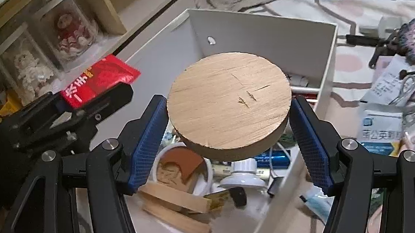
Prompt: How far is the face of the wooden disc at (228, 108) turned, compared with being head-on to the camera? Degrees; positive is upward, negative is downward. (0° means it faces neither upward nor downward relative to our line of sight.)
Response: 32

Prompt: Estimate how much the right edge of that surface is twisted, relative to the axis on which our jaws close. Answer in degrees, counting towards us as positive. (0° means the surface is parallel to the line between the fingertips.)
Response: 6

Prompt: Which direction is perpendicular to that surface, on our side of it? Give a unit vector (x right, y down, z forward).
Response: (-0.17, -0.51, -0.85)

